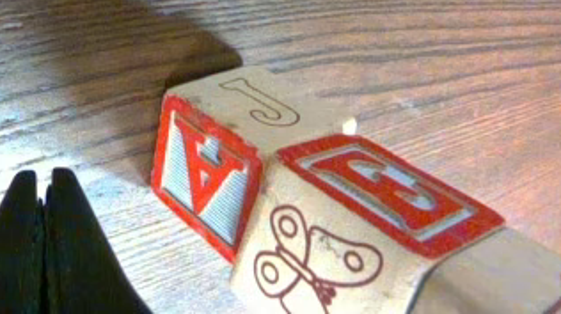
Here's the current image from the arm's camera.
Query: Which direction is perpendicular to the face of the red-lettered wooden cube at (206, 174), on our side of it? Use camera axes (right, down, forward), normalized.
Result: (-0.69, 0.22, -0.69)
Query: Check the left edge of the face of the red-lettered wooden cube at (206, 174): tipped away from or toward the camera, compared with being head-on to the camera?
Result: Away from the camera
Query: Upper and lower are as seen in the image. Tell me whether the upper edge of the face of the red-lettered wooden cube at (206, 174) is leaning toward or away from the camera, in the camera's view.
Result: Toward the camera
